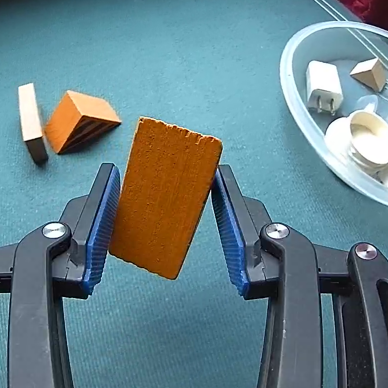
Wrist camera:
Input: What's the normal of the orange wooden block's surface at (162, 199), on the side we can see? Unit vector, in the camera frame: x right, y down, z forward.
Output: [-0.11, 0.28, -0.95]
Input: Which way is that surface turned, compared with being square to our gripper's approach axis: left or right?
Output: Left
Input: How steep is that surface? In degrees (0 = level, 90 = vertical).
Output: 43°
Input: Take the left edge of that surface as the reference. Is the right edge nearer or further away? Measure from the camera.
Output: Nearer
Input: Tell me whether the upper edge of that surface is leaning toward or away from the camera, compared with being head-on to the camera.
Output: Toward the camera
